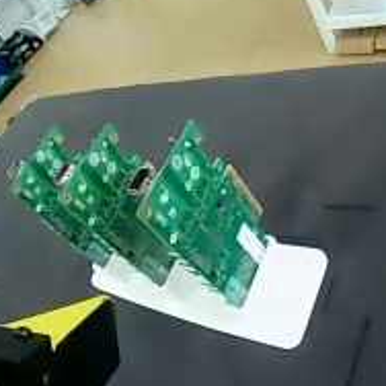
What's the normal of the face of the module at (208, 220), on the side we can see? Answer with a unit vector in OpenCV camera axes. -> x=0.74, y=0.10, z=-0.66
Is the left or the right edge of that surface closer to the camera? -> Left
